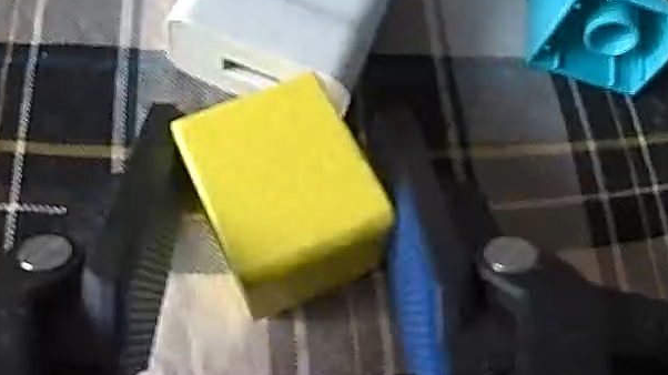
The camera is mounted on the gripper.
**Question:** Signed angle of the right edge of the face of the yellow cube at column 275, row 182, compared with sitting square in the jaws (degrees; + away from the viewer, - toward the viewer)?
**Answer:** -4

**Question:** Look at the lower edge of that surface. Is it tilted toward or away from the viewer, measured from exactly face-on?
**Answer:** Toward

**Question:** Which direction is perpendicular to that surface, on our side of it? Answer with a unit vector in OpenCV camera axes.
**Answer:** [0.02, -0.29, -0.96]

